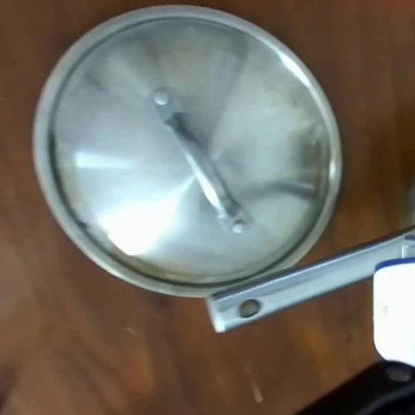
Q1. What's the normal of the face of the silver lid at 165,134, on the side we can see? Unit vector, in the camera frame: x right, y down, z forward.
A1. [0.05, 0.24, -0.97]

